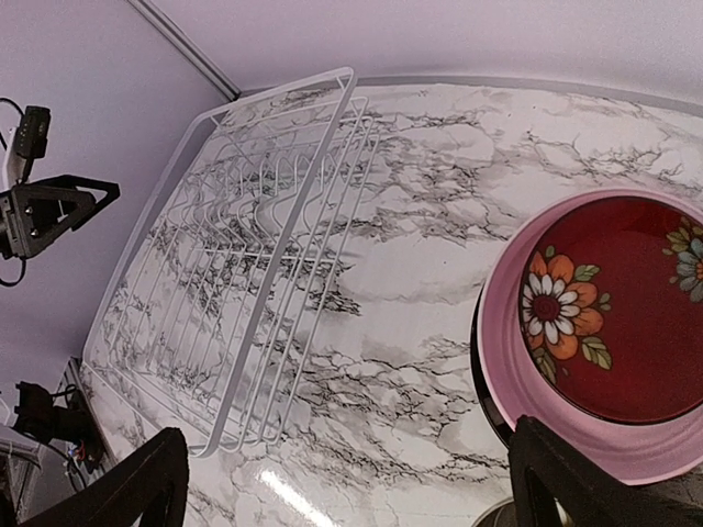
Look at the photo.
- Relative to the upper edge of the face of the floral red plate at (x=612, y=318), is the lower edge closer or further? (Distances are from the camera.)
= closer
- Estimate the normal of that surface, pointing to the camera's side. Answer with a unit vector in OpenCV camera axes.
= x=-0.45, y=-0.54, z=-0.71
